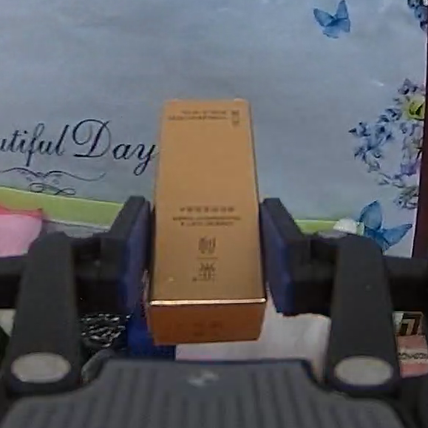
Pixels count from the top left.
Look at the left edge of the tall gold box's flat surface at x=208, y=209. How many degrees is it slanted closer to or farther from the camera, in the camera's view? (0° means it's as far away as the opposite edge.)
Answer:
Farther from the camera by 2°
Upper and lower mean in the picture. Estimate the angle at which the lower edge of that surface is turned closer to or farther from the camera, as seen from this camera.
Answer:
Closer to the camera by 38°
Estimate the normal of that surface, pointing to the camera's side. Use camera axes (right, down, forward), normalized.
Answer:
[-0.02, -0.61, -0.80]
